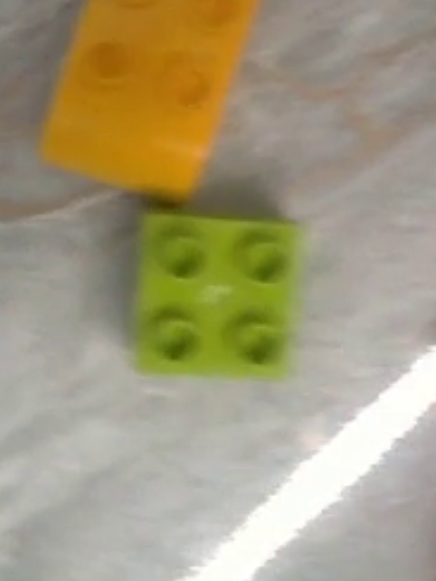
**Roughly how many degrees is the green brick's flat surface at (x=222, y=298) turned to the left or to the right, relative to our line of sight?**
right by 5 degrees

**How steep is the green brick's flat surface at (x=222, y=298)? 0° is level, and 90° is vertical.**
2 degrees

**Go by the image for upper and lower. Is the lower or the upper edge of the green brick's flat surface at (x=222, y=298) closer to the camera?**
upper

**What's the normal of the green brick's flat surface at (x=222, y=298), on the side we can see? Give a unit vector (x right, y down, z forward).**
(0.09, 0.19, -0.98)

